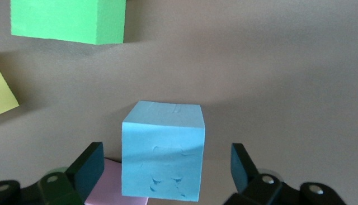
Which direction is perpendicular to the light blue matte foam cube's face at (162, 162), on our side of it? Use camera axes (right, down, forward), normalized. [-0.04, 0.27, -0.96]
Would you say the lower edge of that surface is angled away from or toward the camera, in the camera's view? Away.
